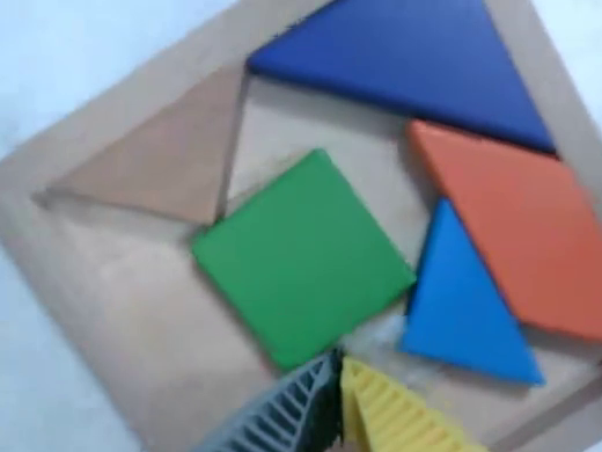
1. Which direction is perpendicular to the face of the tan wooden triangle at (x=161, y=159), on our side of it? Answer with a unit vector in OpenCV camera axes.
[-0.09, 0.09, -0.99]
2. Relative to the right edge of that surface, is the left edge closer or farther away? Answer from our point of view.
farther away
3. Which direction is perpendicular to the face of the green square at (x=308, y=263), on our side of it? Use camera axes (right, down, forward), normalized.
[-0.14, 0.01, -0.99]
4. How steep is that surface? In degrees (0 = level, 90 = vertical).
3 degrees
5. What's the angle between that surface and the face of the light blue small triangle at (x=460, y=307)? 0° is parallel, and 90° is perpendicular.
4 degrees
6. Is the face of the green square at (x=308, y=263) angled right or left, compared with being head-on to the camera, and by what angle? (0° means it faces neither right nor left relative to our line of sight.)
left by 7 degrees
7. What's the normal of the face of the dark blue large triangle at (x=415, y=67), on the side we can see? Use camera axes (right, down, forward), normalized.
[-0.10, -0.02, -0.99]
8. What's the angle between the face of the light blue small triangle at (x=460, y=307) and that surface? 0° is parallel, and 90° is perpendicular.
3 degrees
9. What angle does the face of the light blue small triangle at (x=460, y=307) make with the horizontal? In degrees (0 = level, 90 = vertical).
3 degrees
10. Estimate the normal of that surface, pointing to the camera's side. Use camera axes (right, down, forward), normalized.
[-0.07, 0.02, -1.00]
